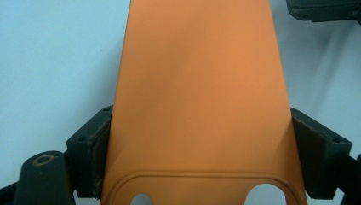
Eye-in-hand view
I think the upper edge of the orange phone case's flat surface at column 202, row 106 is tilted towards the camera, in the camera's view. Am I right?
No

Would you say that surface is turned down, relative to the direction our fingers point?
No

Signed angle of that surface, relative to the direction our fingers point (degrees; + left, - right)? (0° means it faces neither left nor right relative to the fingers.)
-2

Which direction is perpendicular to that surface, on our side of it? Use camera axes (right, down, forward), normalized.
[0.03, -0.32, -0.95]

